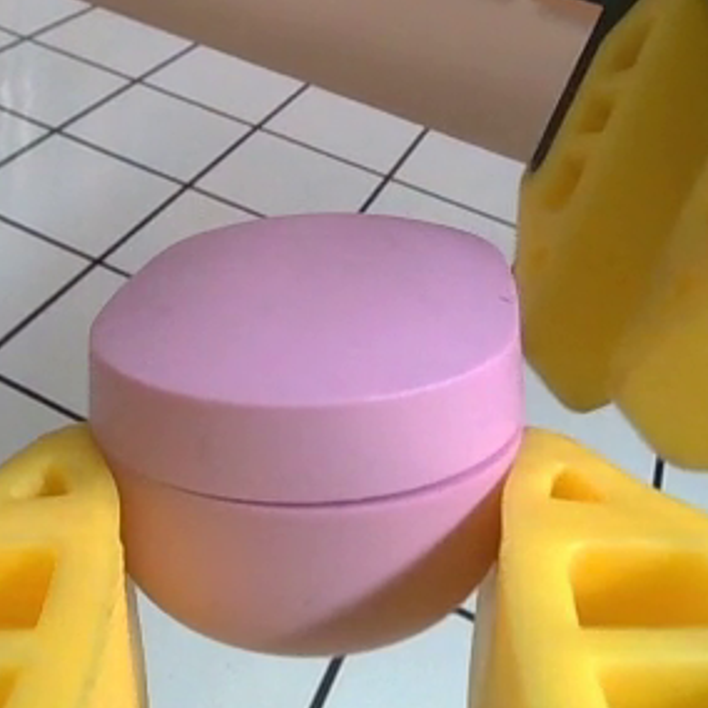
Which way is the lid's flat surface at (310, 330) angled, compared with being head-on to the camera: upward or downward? Up
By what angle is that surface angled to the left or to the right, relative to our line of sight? 4 degrees left
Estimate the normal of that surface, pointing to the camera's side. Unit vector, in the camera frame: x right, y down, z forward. [-0.01, -0.87, -0.49]
